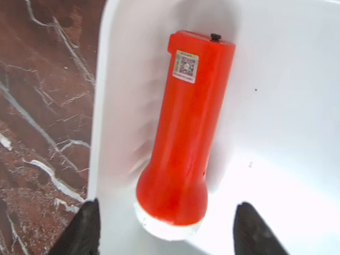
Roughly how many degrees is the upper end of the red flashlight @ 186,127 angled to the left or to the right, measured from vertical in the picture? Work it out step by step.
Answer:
Ends: upper 206,31; lower 162,238
Result: To the right by 12°.
